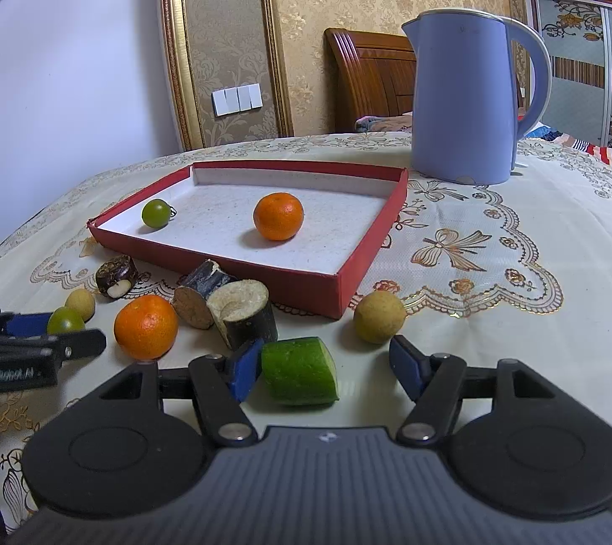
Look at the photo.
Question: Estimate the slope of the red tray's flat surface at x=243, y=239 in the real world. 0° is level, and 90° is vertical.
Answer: 0°

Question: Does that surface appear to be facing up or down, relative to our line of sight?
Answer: Up

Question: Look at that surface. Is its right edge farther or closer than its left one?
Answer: Closer

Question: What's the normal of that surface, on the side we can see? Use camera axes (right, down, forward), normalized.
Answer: (-0.13, -0.79, -0.59)

